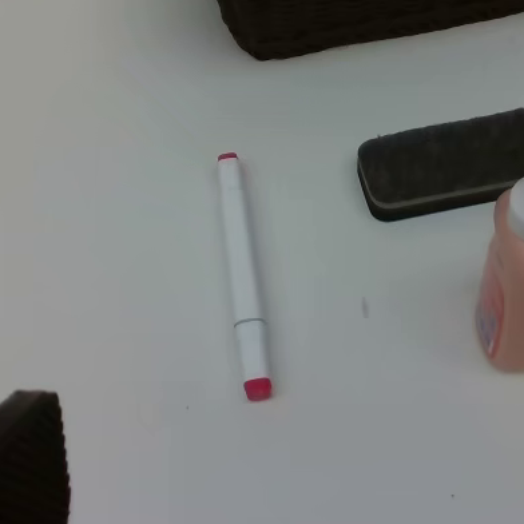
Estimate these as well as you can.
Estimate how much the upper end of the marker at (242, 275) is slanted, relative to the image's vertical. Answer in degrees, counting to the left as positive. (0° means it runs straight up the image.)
7
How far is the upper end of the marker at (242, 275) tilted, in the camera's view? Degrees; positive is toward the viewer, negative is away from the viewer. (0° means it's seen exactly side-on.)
-36
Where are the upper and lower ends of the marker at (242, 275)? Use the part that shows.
(226, 153) and (258, 400)
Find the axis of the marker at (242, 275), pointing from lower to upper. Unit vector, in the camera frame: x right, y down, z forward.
x=-0.12, y=-0.81, z=0.58
